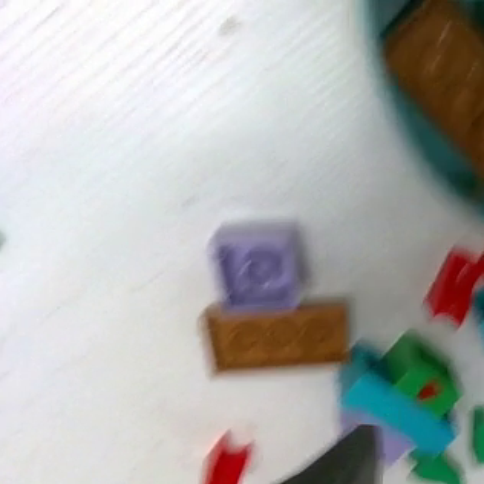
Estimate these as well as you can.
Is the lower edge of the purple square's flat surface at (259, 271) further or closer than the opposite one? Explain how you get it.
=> Normal (right, down, forward): x=-0.09, y=0.30, z=-0.95
Result: Further
